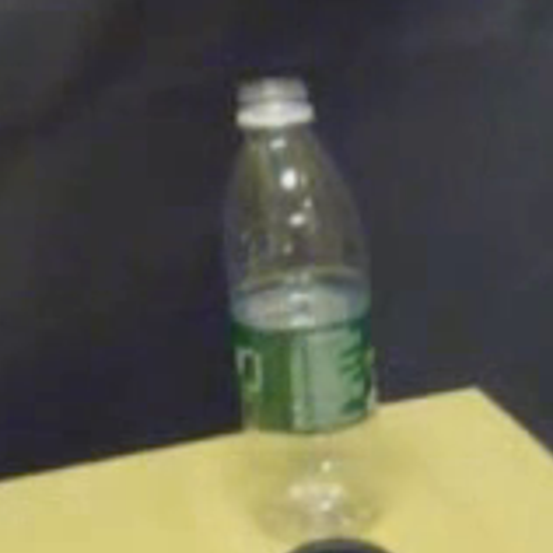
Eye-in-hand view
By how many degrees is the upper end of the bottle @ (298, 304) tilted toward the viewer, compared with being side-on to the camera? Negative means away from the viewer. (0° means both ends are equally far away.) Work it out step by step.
Ends: upper (275, 77); lower (308, 533)
Axis, lower to upper (right, down, forward): [-0.06, -0.99, -0.12]
Result: 9
